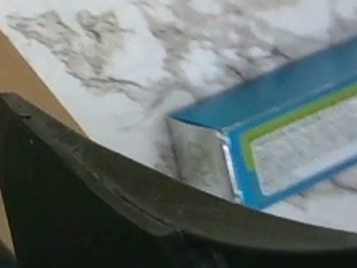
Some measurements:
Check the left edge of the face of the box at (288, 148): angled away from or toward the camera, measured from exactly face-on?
Toward.
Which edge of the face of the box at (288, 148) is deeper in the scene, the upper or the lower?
Lower.
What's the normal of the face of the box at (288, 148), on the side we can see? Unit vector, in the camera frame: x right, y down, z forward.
[0.66, 0.14, -0.73]
